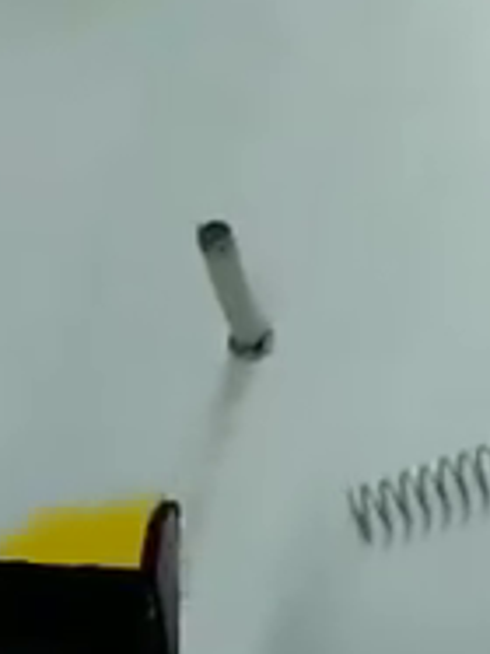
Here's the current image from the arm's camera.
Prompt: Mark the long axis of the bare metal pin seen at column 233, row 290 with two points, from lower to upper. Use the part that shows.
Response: column 258, row 358 and column 209, row 221

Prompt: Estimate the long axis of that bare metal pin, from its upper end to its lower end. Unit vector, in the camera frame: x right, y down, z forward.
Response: (0.21, 0.57, 0.79)

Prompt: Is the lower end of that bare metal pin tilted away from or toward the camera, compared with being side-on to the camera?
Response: Away

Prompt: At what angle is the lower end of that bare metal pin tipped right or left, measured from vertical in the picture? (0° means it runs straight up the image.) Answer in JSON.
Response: {"direction": "right", "degrees": 20}

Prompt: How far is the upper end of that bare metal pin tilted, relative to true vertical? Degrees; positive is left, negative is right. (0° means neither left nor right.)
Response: 0

